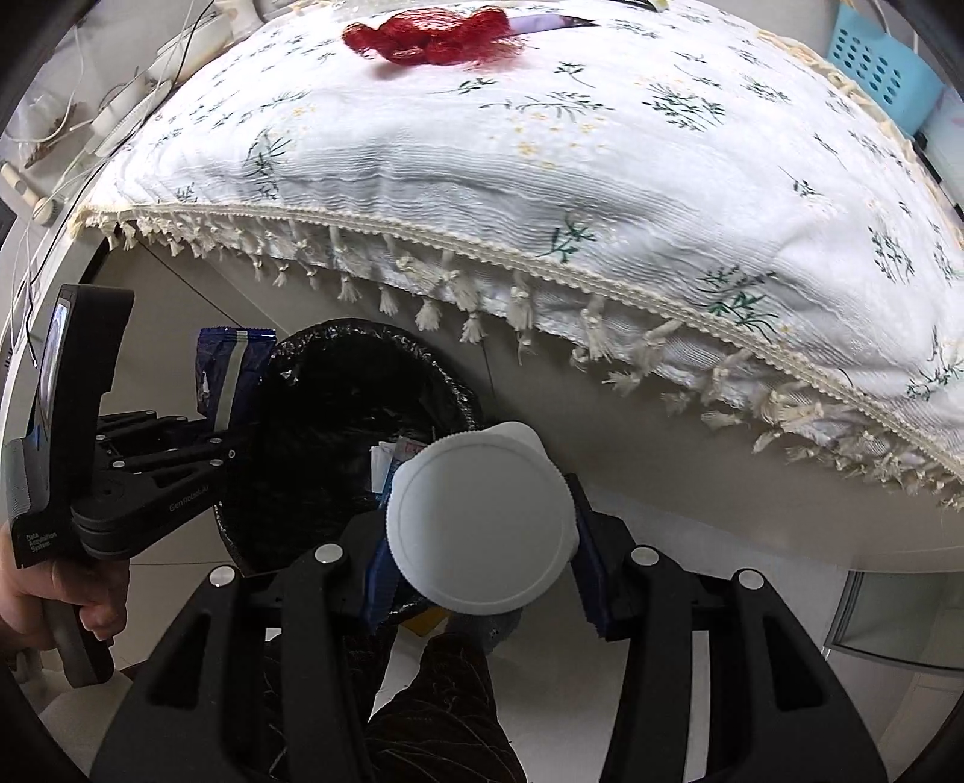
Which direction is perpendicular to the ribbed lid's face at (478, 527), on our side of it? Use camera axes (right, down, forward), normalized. (-0.01, -0.26, -0.97)
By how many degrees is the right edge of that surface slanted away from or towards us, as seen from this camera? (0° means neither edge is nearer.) 1° towards.
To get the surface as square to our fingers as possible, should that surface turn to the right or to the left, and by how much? 0°.
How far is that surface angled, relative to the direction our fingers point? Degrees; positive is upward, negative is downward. 29
